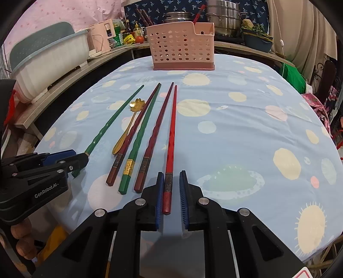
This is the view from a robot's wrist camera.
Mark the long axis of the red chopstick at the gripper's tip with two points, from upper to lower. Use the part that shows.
<175, 85> and <166, 214>
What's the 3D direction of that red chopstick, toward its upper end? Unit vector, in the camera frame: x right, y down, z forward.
[0.06, -0.73, 0.68]
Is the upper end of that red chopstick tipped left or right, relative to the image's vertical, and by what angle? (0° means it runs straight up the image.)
Right by 4 degrees
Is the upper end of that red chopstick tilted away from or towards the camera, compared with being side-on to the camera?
Away
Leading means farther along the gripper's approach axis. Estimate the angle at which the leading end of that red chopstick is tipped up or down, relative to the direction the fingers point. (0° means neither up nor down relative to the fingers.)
Up by 34 degrees
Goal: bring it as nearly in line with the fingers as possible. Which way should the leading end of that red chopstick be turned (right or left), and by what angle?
Turn it left by 4 degrees
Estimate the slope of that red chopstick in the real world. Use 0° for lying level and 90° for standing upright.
1 degree
